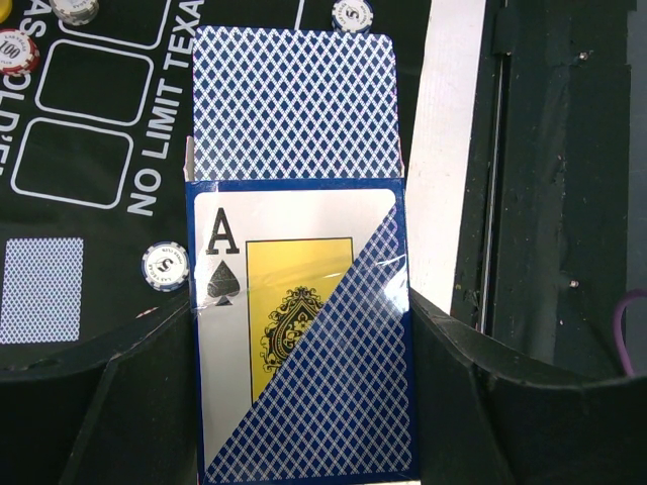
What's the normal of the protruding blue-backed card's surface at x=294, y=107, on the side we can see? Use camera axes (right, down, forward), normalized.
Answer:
[0.14, -0.13, -0.98]
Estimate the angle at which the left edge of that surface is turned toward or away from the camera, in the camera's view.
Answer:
Toward by 5°
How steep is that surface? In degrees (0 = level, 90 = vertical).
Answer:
2°
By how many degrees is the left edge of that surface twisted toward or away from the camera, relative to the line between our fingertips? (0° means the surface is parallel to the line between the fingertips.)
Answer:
Toward by 9°
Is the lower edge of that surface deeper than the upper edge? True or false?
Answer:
False
